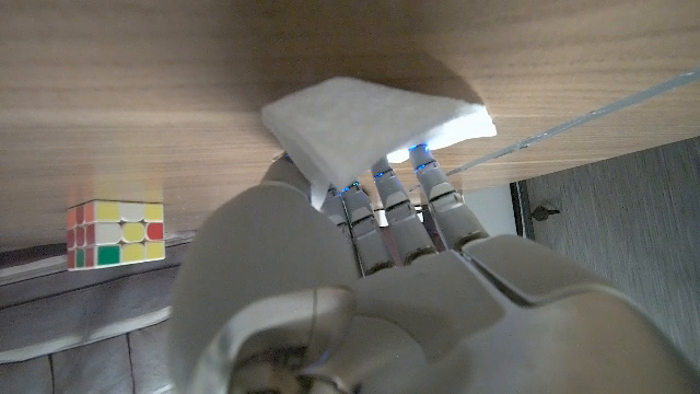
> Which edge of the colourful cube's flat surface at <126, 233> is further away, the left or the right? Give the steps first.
Normal (right, down, forward): x=0.91, y=-0.14, z=-0.39
Result: The right edge.
